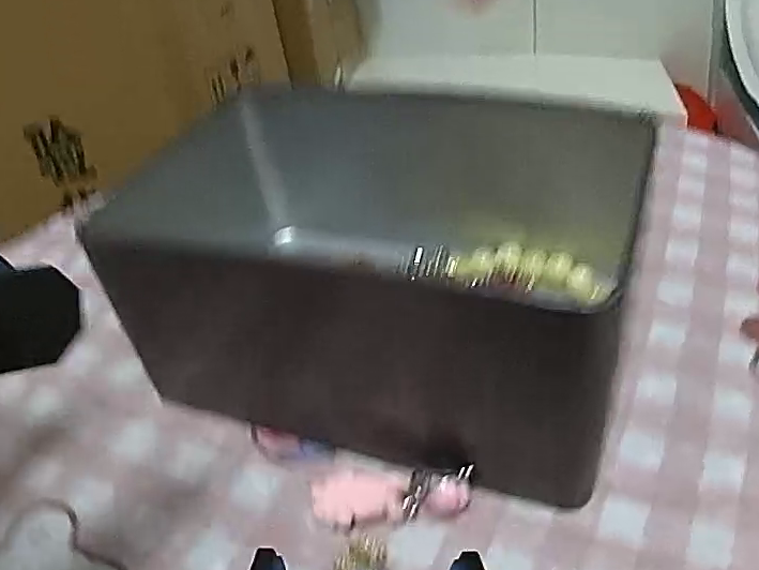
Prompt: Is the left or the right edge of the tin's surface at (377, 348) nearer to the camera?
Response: right

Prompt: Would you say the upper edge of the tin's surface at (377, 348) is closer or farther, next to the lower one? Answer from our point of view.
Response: closer

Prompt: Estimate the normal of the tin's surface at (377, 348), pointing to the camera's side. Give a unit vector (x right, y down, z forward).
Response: x=-0.39, y=0.61, z=-0.69

